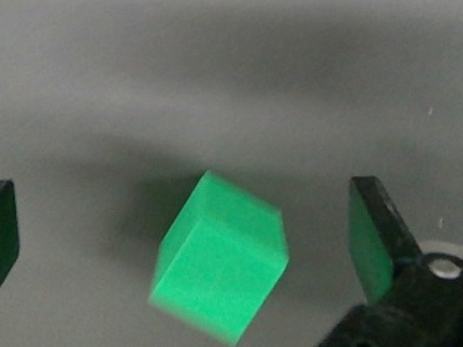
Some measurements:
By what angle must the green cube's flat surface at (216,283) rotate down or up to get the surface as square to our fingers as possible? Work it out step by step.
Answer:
Normal (right, down, forward): x=-0.02, y=0.39, z=-0.92
Fingers: x=-0.02, y=-0.37, z=0.93
Result: Turn it 1 degree up
